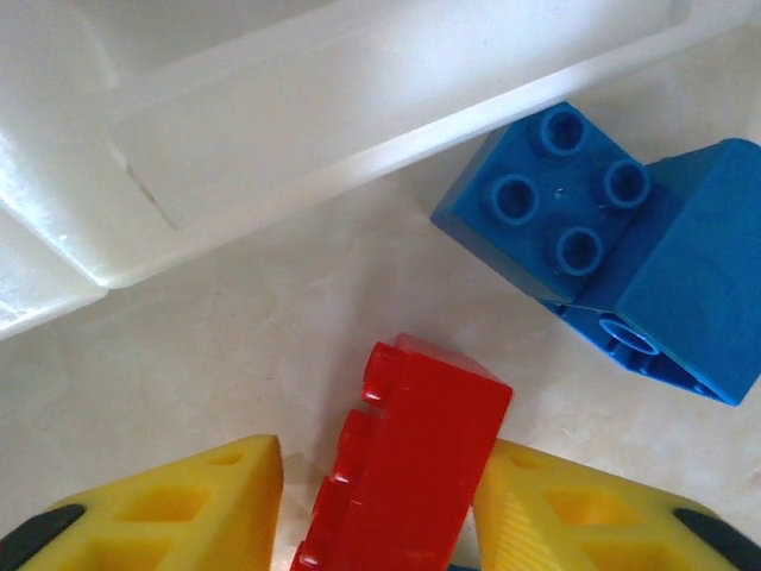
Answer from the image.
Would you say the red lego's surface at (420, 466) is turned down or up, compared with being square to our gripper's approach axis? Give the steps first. Normal (right, down, forward): x=0.07, y=0.04, z=-1.00
Fingers: x=-0.01, y=-0.43, z=0.90
Result: Up
